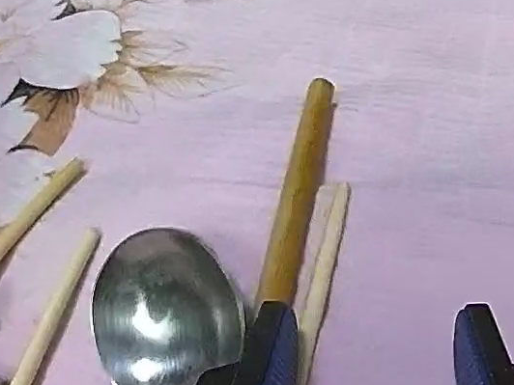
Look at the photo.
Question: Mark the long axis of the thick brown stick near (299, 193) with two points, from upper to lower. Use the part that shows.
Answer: (326, 79) and (274, 307)

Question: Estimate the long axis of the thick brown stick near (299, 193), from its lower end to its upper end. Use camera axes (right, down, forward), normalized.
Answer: x=0.22, y=-0.74, z=0.64

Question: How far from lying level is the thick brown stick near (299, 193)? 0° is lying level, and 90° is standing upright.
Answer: 2°

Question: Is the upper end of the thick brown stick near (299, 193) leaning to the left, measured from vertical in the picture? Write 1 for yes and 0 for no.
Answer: 0

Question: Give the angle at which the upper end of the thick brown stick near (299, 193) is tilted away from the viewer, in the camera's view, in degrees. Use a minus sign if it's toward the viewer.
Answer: 43

